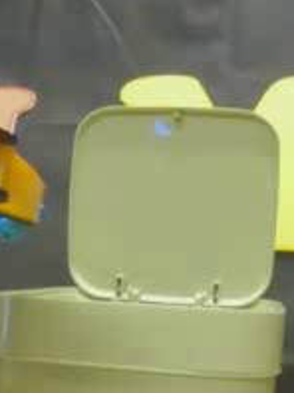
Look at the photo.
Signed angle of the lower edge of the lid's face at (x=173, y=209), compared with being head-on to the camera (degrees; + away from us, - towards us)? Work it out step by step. Normal (right, down, forward): (-0.18, -0.04, -0.98)
Result: -1
